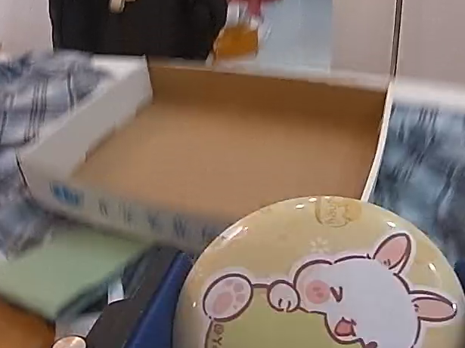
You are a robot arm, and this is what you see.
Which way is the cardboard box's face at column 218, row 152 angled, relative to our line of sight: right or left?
left

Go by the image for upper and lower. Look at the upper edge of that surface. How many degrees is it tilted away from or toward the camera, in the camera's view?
away by 55 deg

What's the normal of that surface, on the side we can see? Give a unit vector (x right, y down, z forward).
x=-0.09, y=-0.79, z=-0.61

